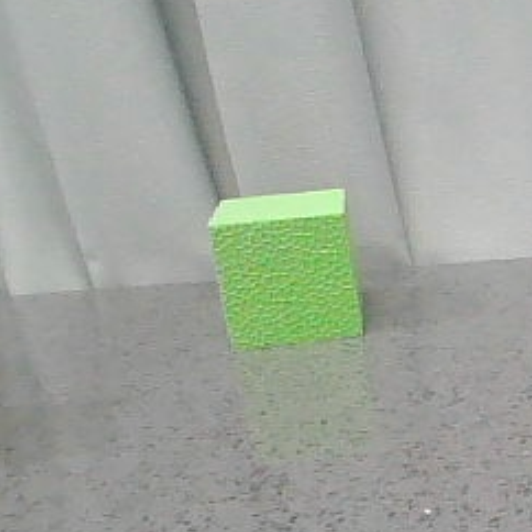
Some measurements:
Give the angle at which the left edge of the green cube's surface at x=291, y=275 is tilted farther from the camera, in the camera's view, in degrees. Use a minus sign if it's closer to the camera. 2
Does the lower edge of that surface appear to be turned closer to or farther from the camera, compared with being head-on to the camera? farther
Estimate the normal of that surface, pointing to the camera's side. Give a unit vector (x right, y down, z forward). [-0.05, 0.29, -0.96]
